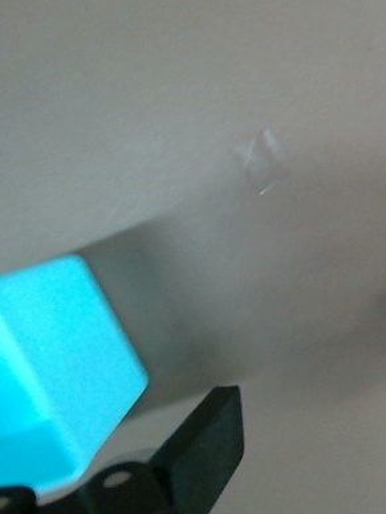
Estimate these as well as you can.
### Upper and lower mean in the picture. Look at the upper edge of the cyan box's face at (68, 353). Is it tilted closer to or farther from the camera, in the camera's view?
Farther

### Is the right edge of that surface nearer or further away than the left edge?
Further away

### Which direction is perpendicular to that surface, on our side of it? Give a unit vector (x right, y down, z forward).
x=0.82, y=-0.35, z=-0.46

